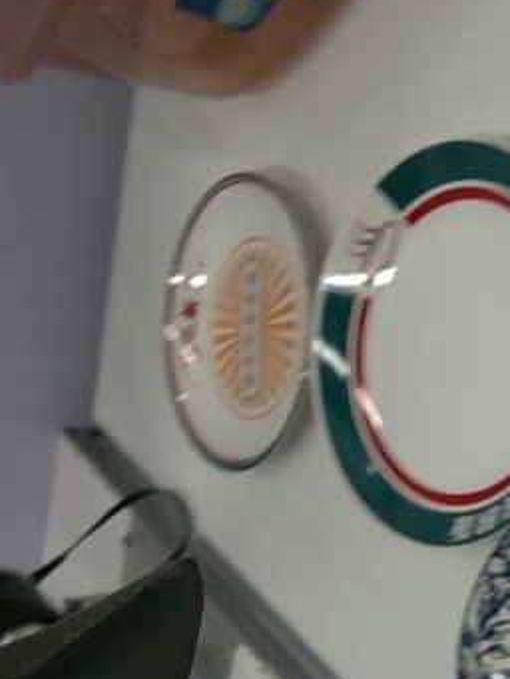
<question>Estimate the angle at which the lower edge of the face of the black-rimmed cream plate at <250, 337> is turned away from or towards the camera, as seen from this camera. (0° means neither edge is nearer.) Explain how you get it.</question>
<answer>Normal (right, down, forward): [-0.85, -0.05, -0.53]
Result: Towards by 6 degrees</answer>
